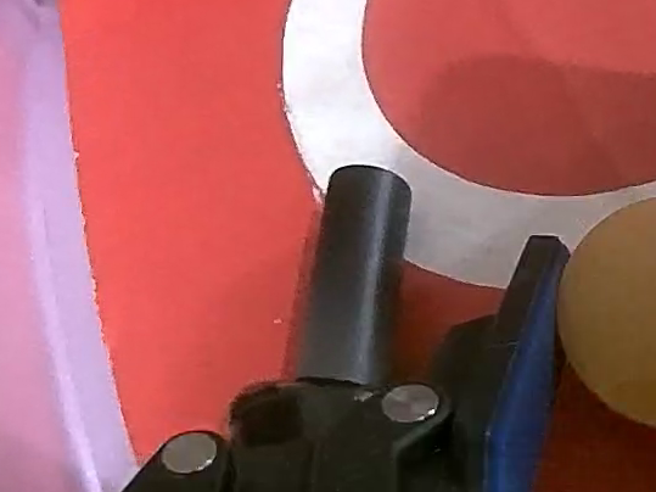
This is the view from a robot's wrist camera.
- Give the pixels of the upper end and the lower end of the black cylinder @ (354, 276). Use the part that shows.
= (370, 165) and (343, 387)
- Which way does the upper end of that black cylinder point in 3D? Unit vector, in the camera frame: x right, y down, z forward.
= (0.16, -0.89, 0.42)
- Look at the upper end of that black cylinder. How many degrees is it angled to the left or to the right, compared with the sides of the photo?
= Right by 7°
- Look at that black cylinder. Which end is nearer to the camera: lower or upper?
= Lower
